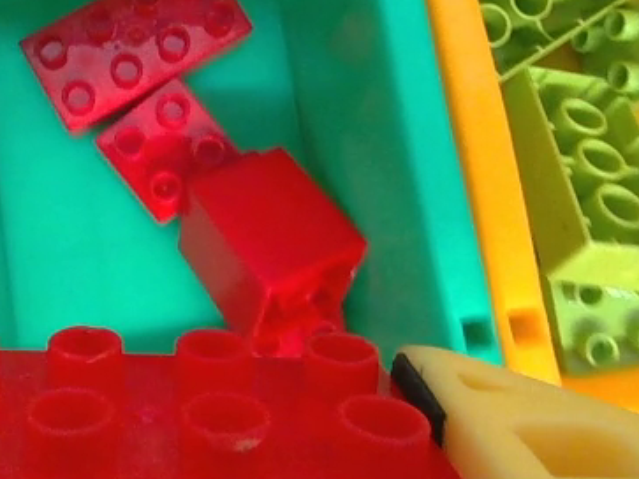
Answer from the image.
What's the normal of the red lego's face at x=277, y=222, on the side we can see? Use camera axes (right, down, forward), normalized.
(0.18, -0.55, -0.82)

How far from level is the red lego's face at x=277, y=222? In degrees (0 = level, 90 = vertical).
35°.

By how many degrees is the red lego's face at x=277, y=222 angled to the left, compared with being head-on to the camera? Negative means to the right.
-10

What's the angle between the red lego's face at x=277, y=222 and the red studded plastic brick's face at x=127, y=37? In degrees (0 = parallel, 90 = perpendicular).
33°.

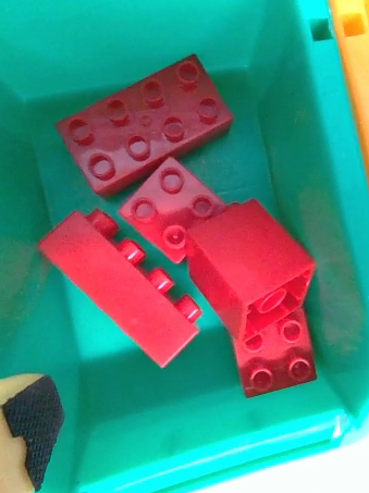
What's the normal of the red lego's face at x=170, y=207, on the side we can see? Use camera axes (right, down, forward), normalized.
(-0.05, 0.07, -1.00)

